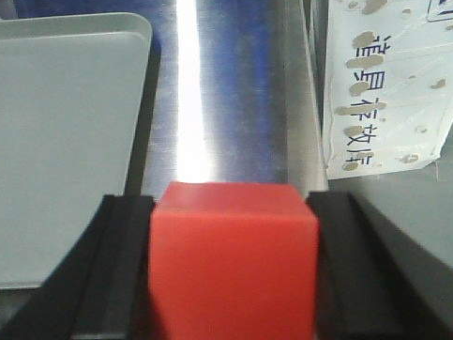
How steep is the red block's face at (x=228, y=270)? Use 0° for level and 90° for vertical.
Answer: 45 degrees
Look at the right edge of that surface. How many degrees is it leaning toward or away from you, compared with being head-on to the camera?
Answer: 4 degrees away
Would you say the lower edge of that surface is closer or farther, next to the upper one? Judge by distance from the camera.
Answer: farther
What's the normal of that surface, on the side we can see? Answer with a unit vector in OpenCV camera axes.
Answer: (0.06, 0.20, -0.98)
